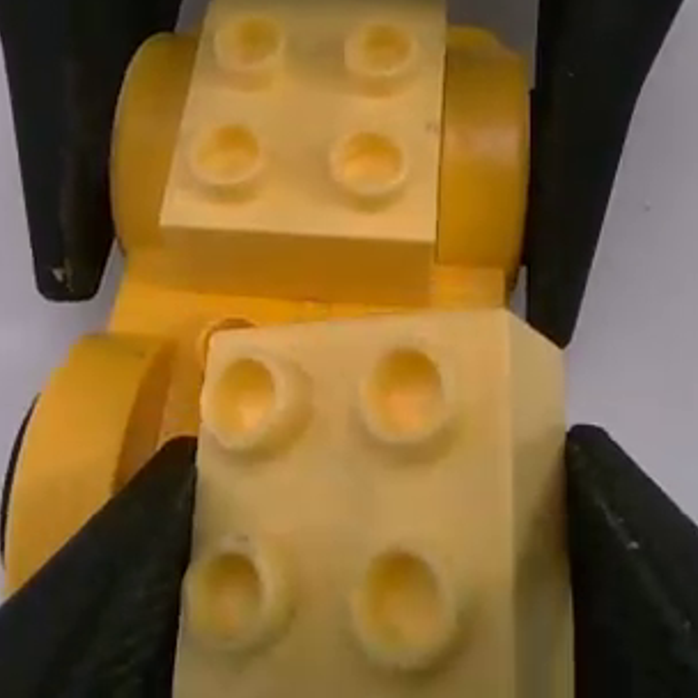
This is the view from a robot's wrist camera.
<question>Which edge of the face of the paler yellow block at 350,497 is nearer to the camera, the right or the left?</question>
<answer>The right edge</answer>
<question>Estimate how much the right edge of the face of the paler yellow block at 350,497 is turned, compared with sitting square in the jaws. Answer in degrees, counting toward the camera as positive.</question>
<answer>9</answer>
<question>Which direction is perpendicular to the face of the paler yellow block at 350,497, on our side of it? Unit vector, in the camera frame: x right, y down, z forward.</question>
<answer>(-0.20, -0.19, -0.96)</answer>
